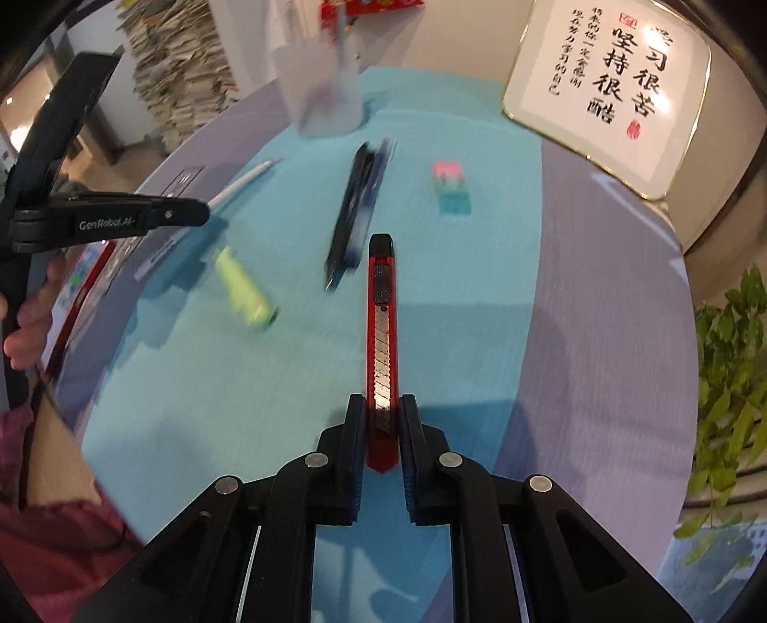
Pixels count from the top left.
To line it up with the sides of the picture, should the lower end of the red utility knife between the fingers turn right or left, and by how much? Turn it 1° right
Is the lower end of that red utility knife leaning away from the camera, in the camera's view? No
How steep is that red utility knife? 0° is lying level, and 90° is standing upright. 1°
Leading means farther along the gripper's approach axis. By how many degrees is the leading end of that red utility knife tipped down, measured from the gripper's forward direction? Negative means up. -52
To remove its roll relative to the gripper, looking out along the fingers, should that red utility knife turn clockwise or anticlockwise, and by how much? Turn it 1° anticlockwise
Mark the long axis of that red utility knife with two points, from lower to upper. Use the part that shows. <381, 473> and <383, 234>
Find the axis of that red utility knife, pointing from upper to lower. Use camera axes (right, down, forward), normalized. x=-0.01, y=0.90, z=-0.45
